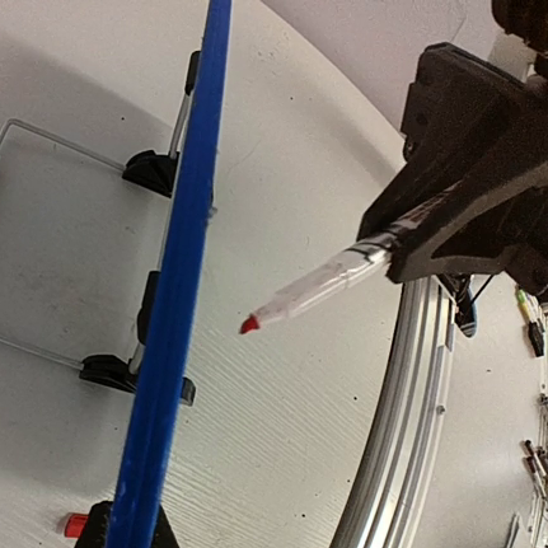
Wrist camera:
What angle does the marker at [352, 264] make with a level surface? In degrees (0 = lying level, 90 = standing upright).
22 deg
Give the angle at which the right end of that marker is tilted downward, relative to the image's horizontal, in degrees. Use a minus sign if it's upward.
-35
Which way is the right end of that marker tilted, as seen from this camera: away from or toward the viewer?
Away
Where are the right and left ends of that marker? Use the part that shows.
[459, 186] and [242, 336]
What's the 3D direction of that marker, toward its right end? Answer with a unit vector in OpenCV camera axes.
x=0.78, y=-0.47, z=0.41
